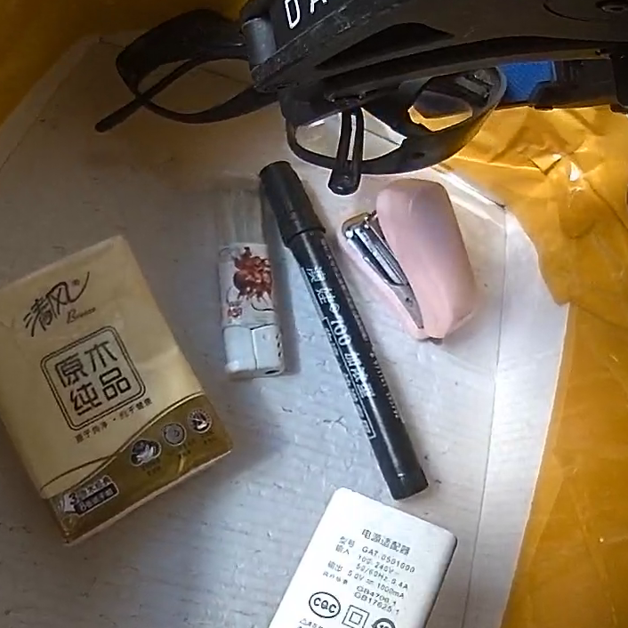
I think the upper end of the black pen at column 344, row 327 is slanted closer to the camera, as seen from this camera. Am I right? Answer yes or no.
no
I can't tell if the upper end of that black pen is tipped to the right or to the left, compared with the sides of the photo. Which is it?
to the left
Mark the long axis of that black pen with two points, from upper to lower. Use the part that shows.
column 273, row 162 and column 409, row 496
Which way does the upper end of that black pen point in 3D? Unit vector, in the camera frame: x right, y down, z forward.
[-0.36, -0.90, 0.24]
